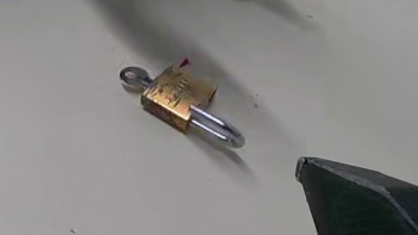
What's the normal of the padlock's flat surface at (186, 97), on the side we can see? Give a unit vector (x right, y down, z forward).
(0.22, -0.66, -0.72)

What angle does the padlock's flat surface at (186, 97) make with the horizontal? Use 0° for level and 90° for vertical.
6°

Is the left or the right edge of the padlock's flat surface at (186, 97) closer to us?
Left

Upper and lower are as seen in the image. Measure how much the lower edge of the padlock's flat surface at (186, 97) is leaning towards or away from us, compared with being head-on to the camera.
45° towards

